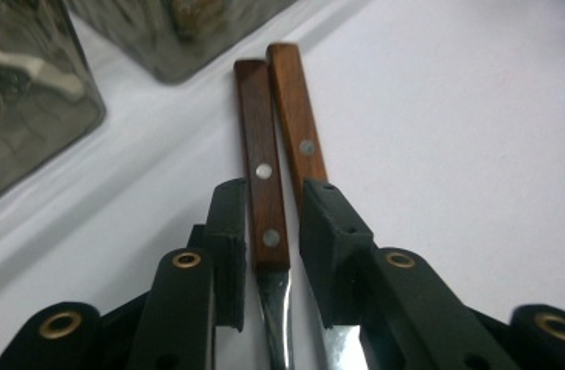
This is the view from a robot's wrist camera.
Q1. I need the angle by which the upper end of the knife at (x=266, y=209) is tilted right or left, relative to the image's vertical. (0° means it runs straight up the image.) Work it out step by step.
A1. Ends: upper (x=250, y=59); lower (x=283, y=369)
Result: 6° left

